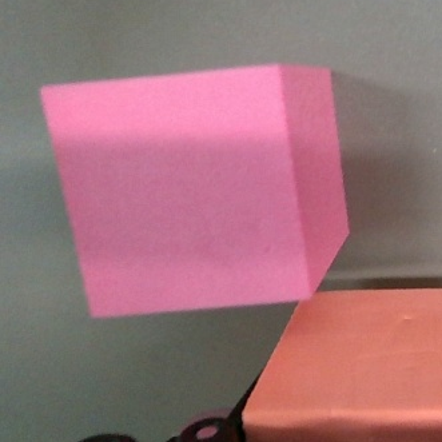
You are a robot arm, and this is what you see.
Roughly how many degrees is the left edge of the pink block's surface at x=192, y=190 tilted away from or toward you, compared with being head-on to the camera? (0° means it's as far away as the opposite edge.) away from me by 25 degrees
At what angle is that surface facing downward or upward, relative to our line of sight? downward by 14 degrees
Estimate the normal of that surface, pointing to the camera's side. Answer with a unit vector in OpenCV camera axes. x=-0.36, y=0.28, z=-0.89
